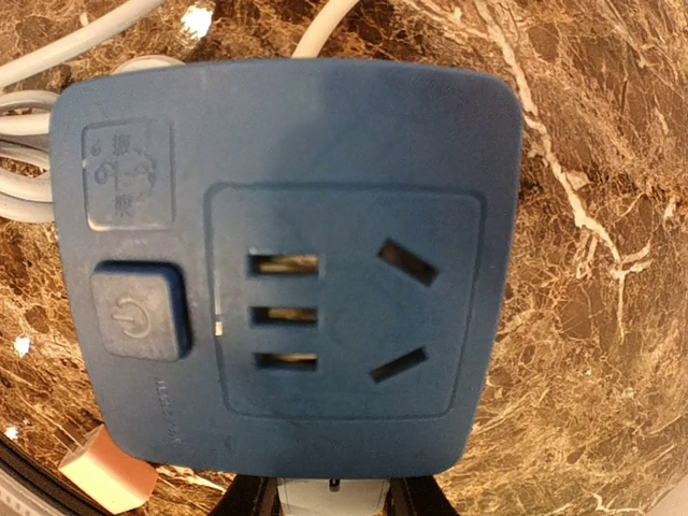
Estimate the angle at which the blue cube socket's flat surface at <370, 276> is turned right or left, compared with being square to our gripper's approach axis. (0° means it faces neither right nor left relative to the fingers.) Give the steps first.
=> Normal (right, down, forward): x=0.06, y=0.29, z=-0.96
Fingers: x=-0.02, y=-0.43, z=0.90
Result: right by 2°
